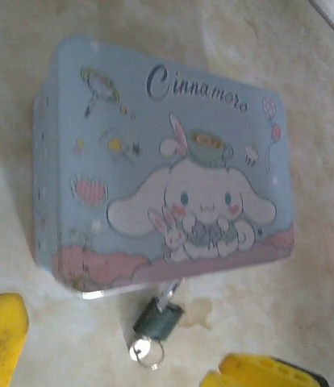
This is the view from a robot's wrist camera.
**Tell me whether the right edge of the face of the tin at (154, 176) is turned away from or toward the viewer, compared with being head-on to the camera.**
Away

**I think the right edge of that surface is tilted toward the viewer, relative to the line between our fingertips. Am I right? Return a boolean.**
False

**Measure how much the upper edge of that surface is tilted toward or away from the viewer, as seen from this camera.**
Away by 10 deg

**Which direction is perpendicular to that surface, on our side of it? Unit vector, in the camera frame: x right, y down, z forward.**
[0.54, -0.10, -0.84]

